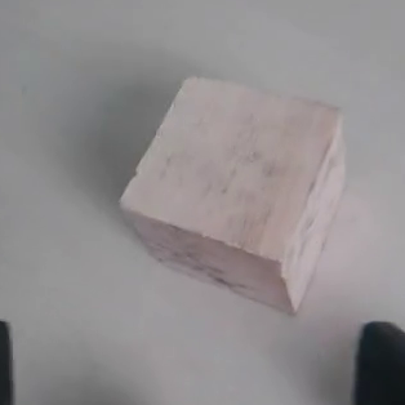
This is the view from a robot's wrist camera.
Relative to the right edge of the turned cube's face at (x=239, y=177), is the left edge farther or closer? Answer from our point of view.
farther
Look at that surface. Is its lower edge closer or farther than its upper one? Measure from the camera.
closer
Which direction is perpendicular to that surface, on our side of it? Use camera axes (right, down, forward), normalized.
x=-0.19, y=-0.43, z=-0.88
